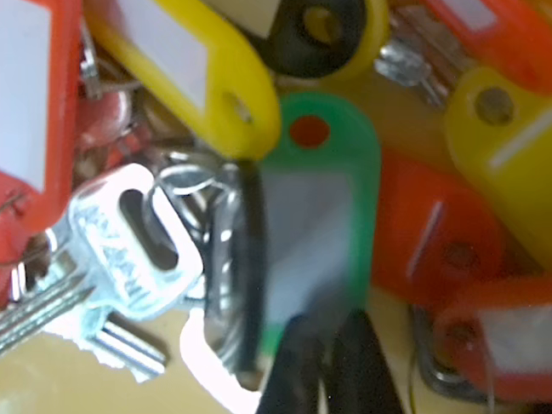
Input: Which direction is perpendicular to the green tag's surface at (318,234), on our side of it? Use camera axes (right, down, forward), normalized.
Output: x=0.12, y=0.25, z=-0.96
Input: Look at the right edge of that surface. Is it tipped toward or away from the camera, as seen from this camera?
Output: away
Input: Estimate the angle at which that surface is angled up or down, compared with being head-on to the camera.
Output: down by 17 degrees
